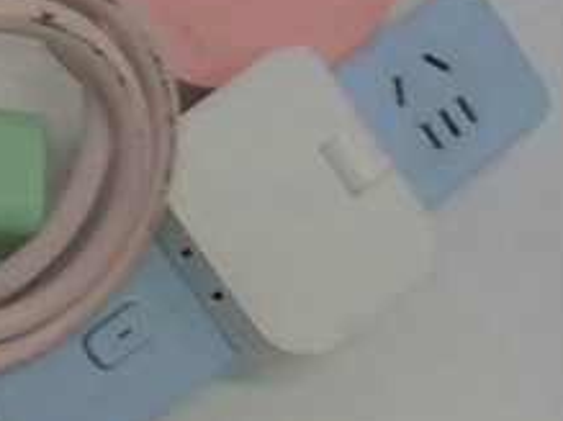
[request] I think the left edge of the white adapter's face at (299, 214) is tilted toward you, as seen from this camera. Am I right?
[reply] Yes.
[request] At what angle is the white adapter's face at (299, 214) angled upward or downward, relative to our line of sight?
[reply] Up by 18°.
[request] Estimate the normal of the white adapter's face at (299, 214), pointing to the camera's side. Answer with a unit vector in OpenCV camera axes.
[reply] [0.43, -0.28, -0.86]
